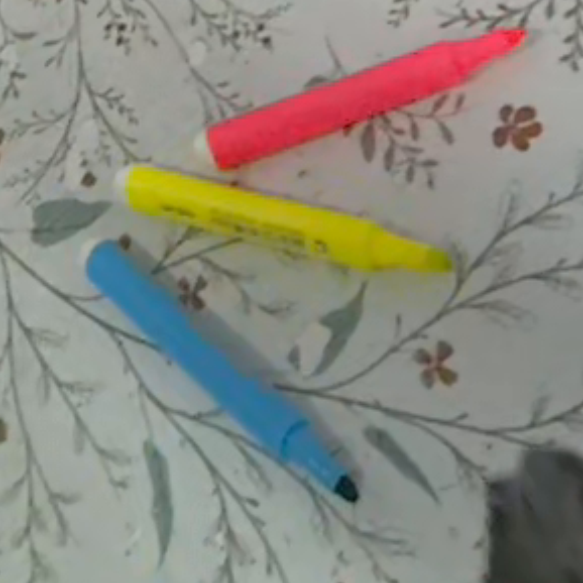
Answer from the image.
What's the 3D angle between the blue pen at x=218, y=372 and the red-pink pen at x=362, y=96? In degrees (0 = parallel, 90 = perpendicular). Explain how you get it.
Ends: left x=89, y=253; right x=357, y=500
Axis, right to left (right, down, forward): [-0.74, -0.53, 0.42]
Other ends: right x=524, y=36; left x=203, y=154
Other axis, left to right: [0.94, -0.31, -0.13]
Result: 54 degrees
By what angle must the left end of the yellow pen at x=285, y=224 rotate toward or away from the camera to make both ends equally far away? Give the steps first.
Ends: left x=124, y=183; right x=454, y=267
Axis, right to left (right, down, forward): [-0.92, -0.21, 0.32]
Result: turn it toward the camera by 20 degrees
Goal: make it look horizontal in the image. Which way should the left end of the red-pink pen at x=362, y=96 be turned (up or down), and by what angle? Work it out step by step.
Ends: left x=203, y=154; right x=524, y=36
Result: turn it up by 20 degrees
